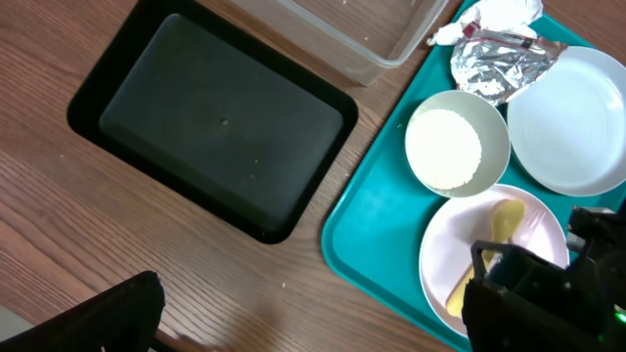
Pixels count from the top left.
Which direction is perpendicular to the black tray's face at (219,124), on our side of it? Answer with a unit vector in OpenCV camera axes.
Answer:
x=0.06, y=-0.04, z=-1.00
